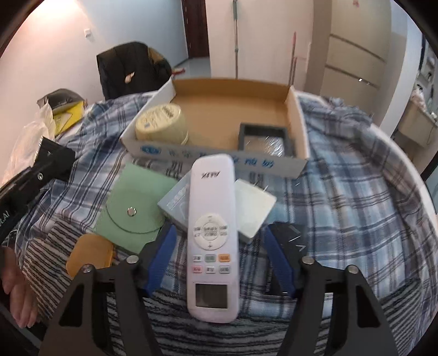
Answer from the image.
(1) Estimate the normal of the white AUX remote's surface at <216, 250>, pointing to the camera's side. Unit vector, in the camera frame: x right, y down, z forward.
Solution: [-0.19, -0.46, -0.87]
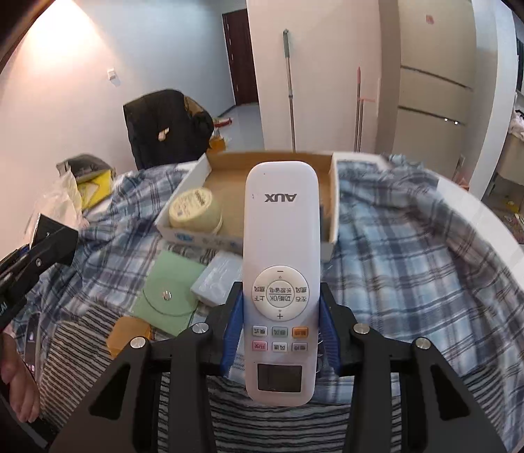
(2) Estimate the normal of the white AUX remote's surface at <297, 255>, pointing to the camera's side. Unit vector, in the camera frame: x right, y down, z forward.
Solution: [-0.16, -0.17, -0.97]
